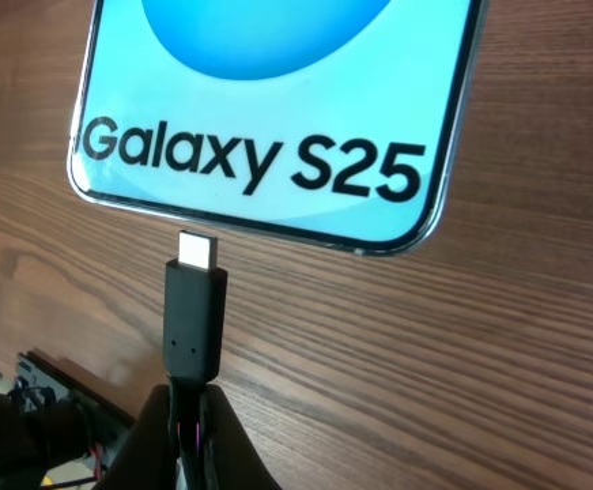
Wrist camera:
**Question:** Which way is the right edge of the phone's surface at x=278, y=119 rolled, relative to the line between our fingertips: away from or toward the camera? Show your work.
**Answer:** Normal (right, down, forward): x=-0.21, y=-0.03, z=-0.98
Line between the fingertips: x=0.97, y=0.01, z=0.23
Result: toward the camera

